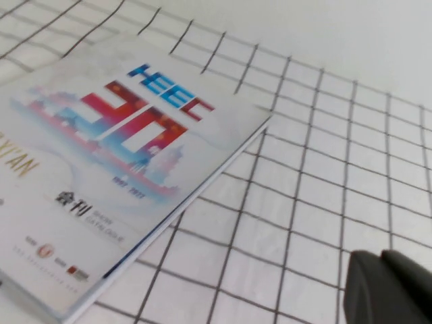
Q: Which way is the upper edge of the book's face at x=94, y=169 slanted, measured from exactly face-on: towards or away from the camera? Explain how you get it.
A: Normal (right, down, forward): [0.25, -0.66, -0.71]
Result: away from the camera
